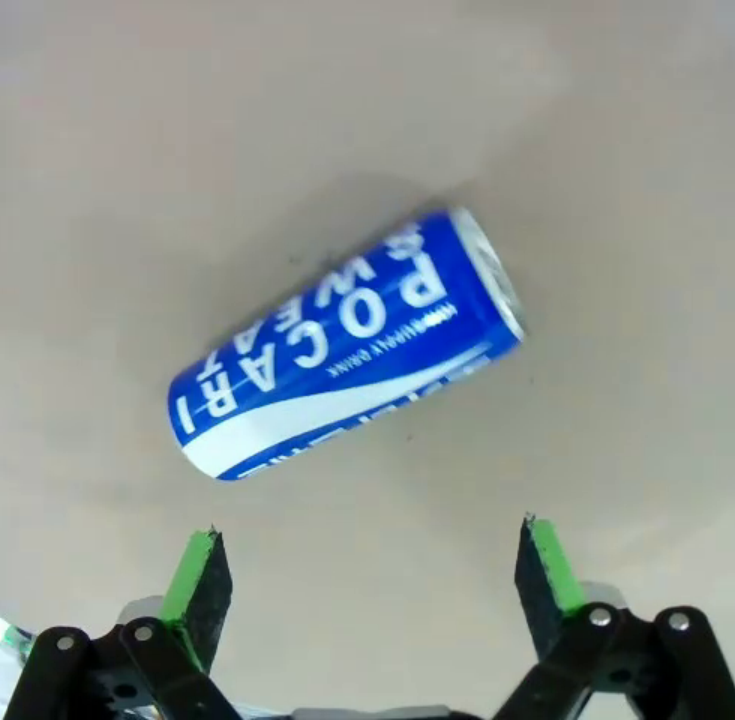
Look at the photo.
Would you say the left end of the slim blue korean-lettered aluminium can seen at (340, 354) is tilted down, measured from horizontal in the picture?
yes
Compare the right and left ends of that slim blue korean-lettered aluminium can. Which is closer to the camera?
right
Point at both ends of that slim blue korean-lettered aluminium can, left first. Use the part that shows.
(181, 448) and (500, 263)
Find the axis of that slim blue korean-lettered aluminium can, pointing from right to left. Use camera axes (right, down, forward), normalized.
x=-0.81, y=0.46, z=0.36
